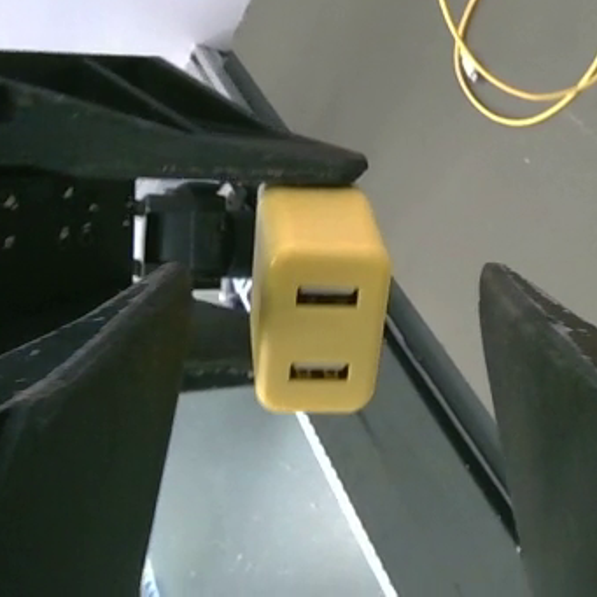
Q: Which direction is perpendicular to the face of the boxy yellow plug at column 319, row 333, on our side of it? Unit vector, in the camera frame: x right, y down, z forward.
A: [0.00, 0.46, -0.89]
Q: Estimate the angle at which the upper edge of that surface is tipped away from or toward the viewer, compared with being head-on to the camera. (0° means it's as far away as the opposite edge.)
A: 30° toward the viewer.
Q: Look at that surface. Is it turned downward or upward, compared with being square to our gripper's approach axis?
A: Upward.
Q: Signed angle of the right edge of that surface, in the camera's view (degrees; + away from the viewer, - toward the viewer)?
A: 2
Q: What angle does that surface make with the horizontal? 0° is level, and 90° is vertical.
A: 58°.
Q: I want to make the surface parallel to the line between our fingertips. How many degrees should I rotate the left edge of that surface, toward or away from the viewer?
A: Turn it 4° away from the viewer.
